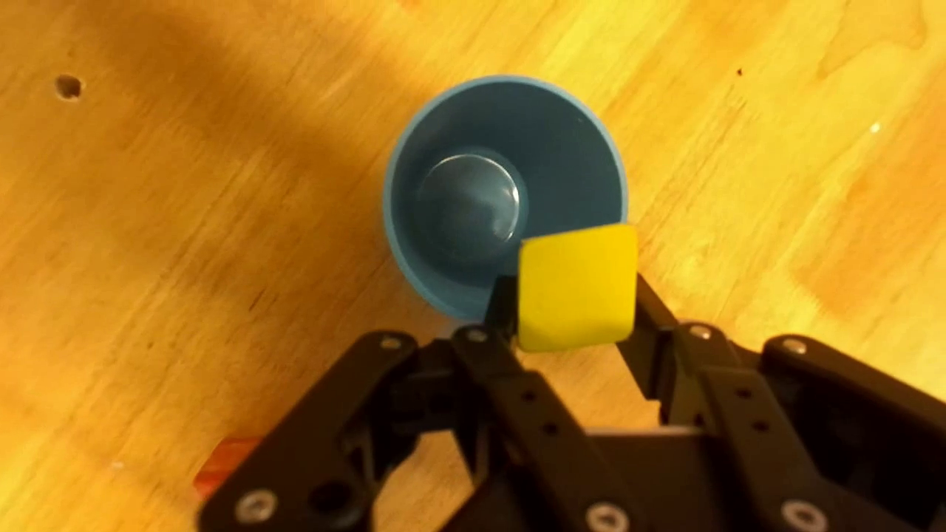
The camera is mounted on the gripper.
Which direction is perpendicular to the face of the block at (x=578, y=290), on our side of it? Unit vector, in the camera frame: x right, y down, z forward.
x=-0.05, y=0.12, z=-0.99
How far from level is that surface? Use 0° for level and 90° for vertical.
10°
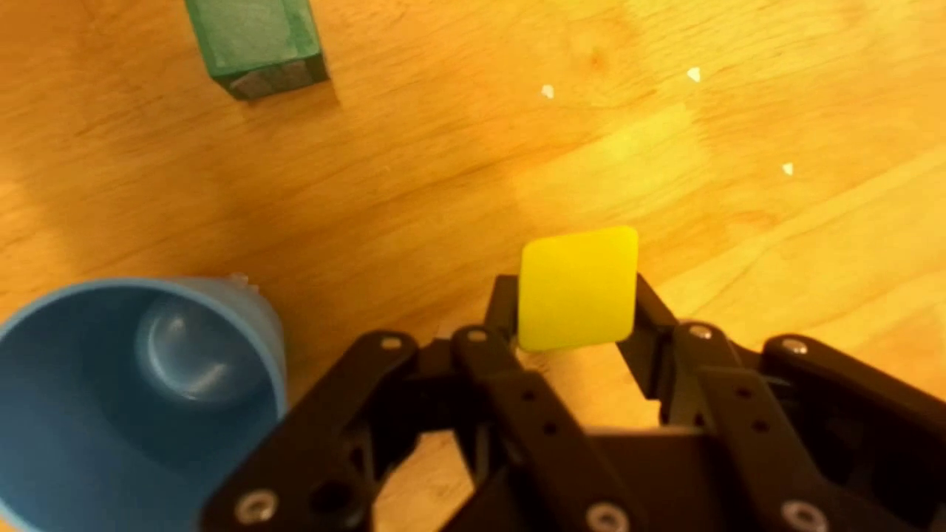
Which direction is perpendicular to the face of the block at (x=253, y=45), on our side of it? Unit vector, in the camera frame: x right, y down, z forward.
x=0.22, y=0.18, z=-0.96
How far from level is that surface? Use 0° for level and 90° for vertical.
5°
